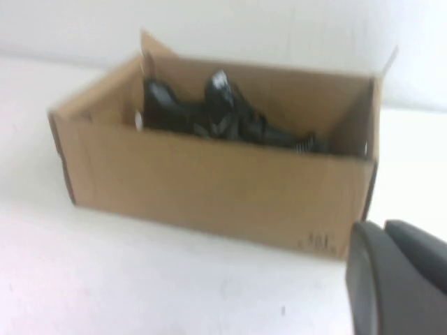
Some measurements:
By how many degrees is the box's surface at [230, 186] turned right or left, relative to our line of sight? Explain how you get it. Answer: Normal (right, down, forward): x=-0.30, y=0.54, z=-0.78
Result: left by 21 deg
